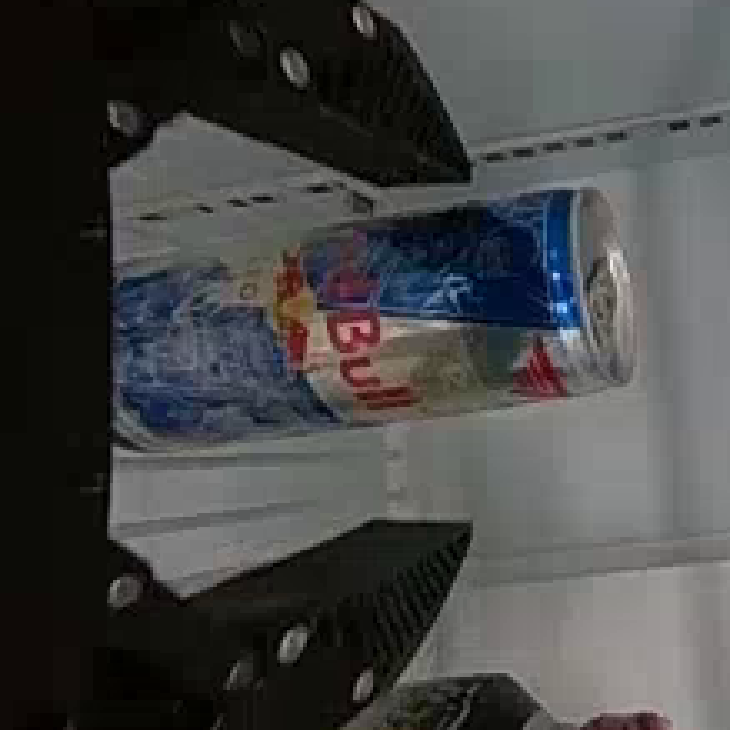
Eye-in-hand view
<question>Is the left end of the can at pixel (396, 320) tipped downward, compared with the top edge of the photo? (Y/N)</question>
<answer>Y</answer>
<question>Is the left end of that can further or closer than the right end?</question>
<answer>further</answer>
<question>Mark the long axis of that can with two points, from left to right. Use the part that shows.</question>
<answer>(97, 374) and (629, 278)</answer>
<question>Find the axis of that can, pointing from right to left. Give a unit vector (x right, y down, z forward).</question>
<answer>(-0.84, 0.16, 0.52)</answer>
